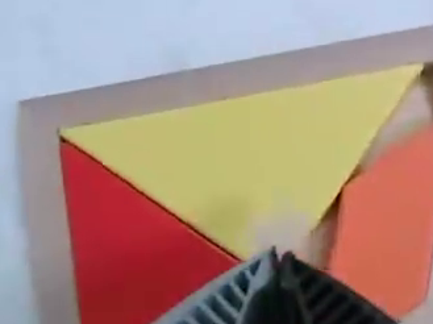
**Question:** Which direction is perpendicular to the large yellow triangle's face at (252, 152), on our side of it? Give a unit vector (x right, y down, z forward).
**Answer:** x=-0.17, y=-0.24, z=-0.96

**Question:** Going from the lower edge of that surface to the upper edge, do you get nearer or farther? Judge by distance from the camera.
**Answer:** Farther

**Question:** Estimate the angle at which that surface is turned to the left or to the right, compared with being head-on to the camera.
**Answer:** Left by 7°

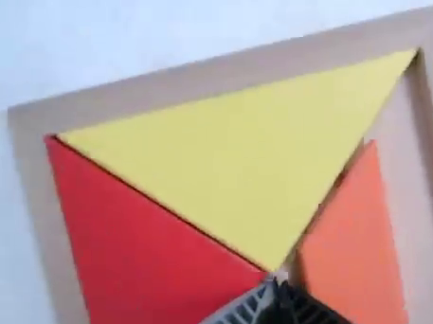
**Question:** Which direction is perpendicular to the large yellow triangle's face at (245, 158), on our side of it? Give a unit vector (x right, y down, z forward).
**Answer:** x=-0.23, y=-0.12, z=-0.97

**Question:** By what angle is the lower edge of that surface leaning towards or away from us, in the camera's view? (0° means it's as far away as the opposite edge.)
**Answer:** Towards by 7°

